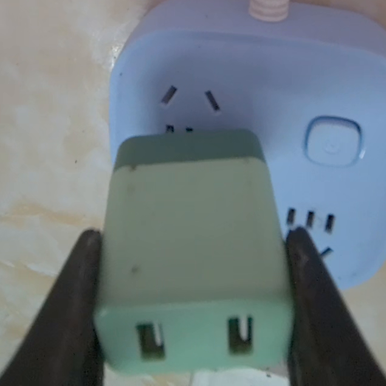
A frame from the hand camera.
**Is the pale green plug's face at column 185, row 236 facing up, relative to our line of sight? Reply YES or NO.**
YES

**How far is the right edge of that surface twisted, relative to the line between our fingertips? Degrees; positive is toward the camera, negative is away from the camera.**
5

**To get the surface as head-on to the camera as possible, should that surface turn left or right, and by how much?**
turn it 7° right

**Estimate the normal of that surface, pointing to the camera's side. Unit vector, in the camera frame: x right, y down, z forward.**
x=-0.09, y=-0.63, z=-0.77

